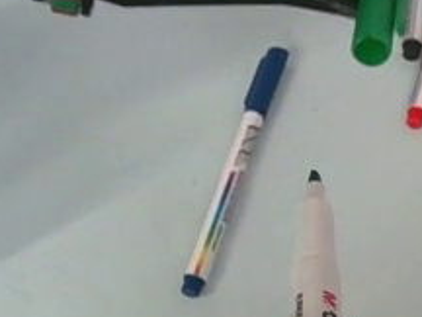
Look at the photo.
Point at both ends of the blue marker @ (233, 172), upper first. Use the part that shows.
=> (278, 46) and (189, 296)
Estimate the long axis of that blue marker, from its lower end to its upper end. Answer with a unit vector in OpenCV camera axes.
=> [0.30, -0.81, 0.51]
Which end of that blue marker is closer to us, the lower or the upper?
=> lower
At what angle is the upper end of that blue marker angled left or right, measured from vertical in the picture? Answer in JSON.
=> {"direction": "right", "degrees": 19}
